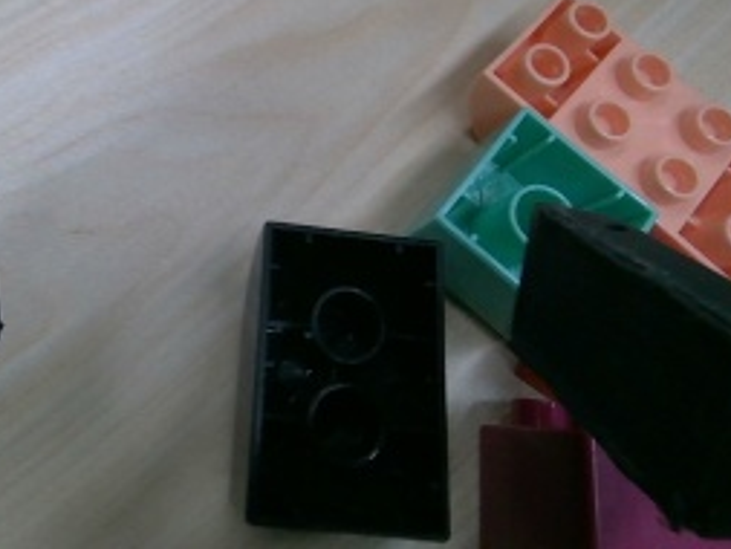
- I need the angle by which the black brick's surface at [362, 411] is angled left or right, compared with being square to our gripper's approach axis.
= 0°
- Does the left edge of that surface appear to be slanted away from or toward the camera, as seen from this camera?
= Toward the camera
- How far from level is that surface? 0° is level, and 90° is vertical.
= 5°
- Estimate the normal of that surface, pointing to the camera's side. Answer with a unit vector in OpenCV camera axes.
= [0.25, -0.19, -0.95]
